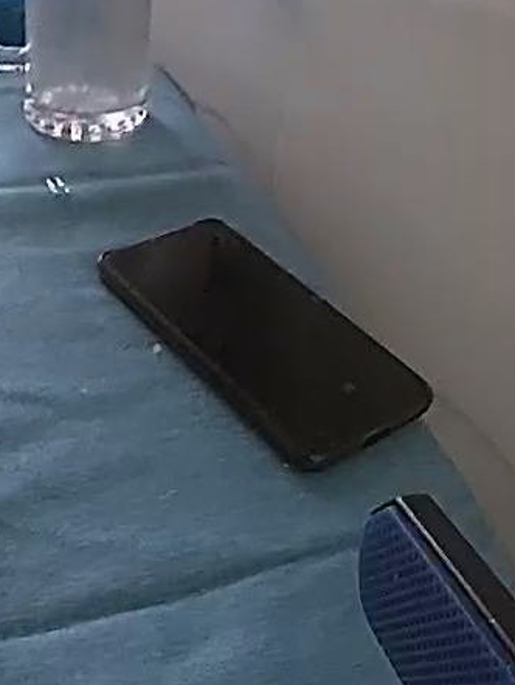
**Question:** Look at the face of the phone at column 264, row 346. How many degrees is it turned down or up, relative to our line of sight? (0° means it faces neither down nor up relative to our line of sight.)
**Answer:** 51 degrees up

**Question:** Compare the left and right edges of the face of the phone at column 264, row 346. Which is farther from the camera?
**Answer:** right

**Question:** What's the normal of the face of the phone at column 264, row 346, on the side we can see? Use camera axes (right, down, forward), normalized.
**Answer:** x=0.11, y=-0.77, z=-0.63

